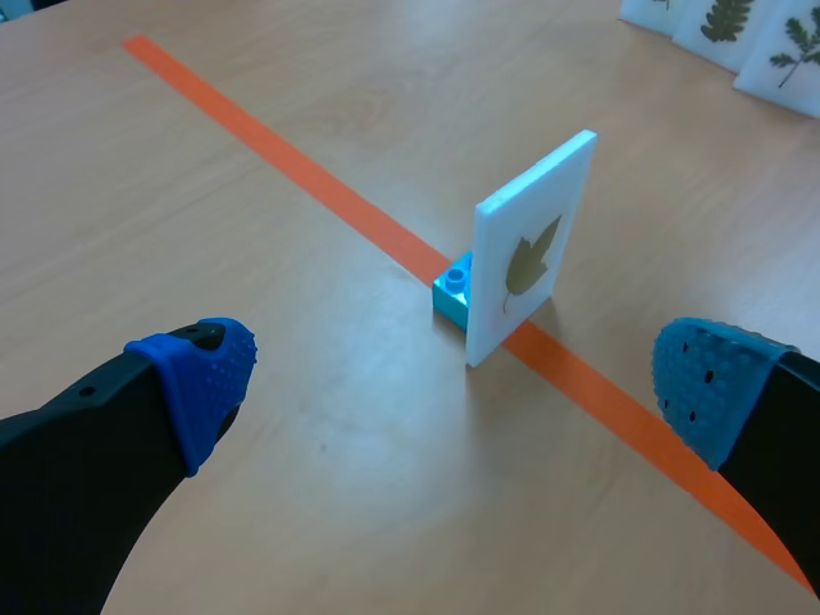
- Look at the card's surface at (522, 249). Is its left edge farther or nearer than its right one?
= Nearer.
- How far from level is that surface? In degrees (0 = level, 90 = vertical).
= 83°.
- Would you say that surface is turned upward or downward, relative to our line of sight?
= Downward.
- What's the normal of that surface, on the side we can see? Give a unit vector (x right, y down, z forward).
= x=0.68, y=0.55, z=-0.49
